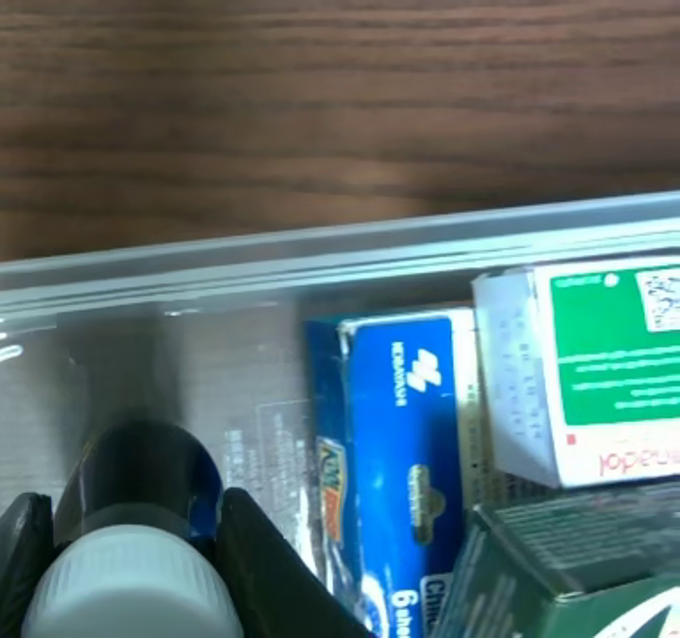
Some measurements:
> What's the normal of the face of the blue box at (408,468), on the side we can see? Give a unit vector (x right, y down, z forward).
(0.31, 0.04, -0.95)
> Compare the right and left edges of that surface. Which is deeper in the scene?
Right.
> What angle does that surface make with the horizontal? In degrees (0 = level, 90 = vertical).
5°.
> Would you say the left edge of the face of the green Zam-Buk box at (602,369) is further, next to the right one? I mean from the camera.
No.
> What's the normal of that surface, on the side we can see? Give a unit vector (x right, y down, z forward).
(0.26, -0.03, -0.97)
